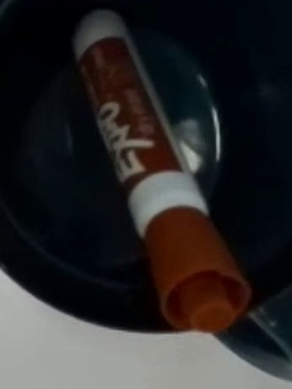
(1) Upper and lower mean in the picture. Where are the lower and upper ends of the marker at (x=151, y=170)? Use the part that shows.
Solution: (x=215, y=332) and (x=89, y=13)
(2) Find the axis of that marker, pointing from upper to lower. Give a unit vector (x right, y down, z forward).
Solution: [0.24, 0.65, -0.72]
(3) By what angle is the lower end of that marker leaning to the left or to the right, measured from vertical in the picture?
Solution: 22 degrees right
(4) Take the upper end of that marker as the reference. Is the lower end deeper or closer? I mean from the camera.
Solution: closer
